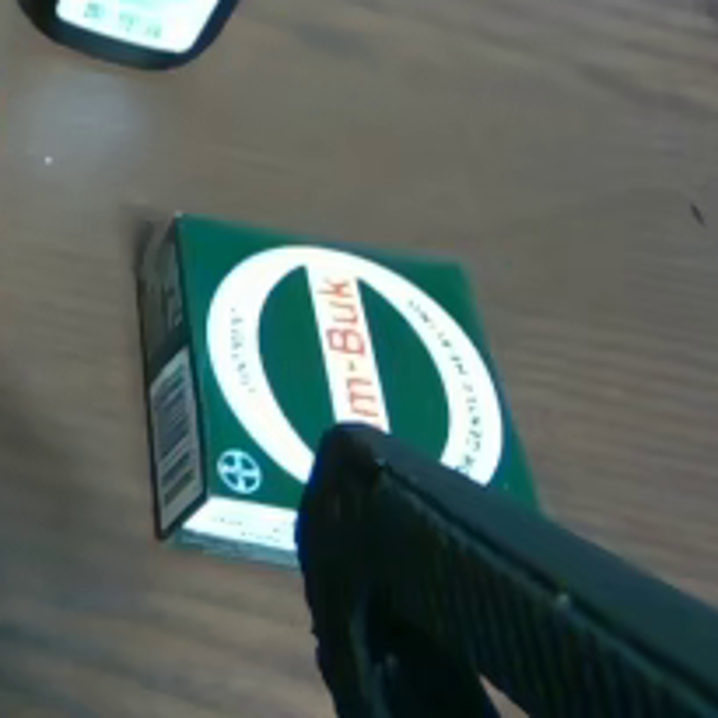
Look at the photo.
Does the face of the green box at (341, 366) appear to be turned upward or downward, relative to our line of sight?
up
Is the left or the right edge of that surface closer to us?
left
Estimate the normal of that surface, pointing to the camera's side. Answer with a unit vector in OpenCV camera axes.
x=0.45, y=-0.48, z=-0.76
